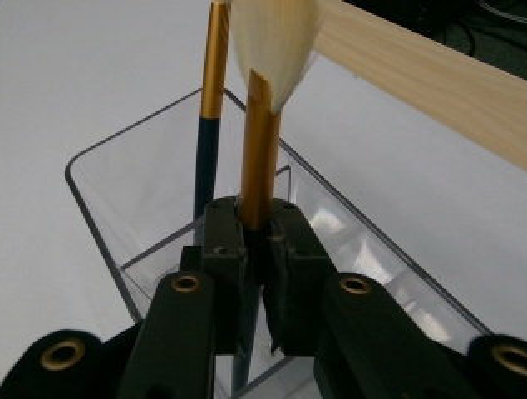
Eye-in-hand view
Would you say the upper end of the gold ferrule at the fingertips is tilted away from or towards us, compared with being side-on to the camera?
Towards
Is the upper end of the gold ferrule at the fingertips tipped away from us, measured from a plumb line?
Yes
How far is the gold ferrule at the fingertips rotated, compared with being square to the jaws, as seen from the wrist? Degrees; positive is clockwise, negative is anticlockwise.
0
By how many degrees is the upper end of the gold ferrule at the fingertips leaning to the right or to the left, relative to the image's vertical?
3° right
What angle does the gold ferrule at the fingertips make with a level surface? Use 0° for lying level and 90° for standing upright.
56°
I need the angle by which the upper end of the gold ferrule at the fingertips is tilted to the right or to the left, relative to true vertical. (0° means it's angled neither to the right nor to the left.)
9° right
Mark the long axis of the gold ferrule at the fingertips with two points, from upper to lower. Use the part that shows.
(264,70) and (256,230)
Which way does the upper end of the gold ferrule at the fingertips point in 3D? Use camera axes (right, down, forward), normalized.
x=0.05, y=-0.92, z=-0.39
